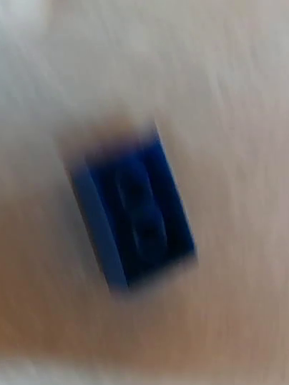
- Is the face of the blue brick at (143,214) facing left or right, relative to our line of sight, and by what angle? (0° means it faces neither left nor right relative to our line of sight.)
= 23 degrees right
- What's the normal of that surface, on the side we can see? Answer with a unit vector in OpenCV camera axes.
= [0.39, -0.06, -0.92]
